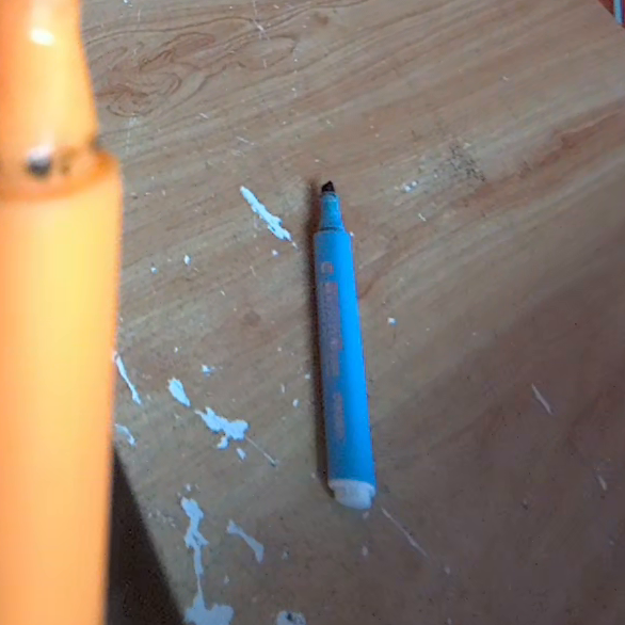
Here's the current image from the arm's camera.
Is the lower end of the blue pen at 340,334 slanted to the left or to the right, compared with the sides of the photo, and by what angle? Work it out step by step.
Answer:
Ends: lower 354,509; upper 327,181
Result: 5 degrees to the right.
